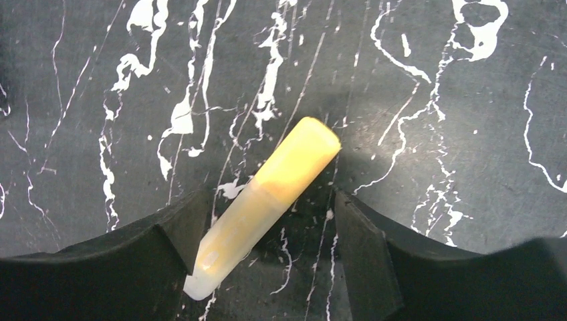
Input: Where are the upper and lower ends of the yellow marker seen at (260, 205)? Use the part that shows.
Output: (325, 125) and (187, 294)
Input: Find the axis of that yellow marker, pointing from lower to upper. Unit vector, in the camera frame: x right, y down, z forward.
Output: [0.62, -0.76, -0.20]
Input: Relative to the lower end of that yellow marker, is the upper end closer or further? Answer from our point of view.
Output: Closer
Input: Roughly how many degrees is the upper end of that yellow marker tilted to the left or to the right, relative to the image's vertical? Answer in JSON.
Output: {"direction": "right", "degrees": 39}
